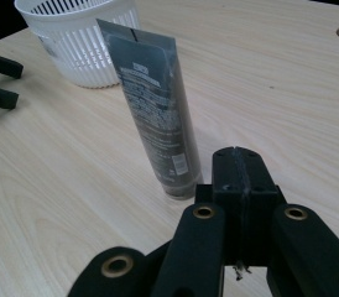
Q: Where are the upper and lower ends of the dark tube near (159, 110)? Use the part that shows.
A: (129, 11) and (186, 199)
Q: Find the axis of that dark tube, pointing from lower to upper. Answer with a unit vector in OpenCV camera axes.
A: (-0.23, -0.74, -0.63)
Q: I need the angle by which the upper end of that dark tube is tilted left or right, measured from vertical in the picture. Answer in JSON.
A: {"direction": "left", "degrees": 17}
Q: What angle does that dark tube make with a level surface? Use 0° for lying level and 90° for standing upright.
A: 83 deg
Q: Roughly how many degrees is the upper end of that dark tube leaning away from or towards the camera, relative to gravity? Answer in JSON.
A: {"direction": "away", "degrees": 7}
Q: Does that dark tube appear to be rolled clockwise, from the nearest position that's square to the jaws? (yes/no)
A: no
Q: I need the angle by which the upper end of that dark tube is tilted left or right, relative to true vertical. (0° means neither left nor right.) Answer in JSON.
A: {"direction": "right", "degrees": 1}
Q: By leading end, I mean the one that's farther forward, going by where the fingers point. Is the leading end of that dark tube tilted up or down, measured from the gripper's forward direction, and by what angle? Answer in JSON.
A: {"direction": "down", "degrees": 67}
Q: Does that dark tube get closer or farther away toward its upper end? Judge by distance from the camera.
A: closer
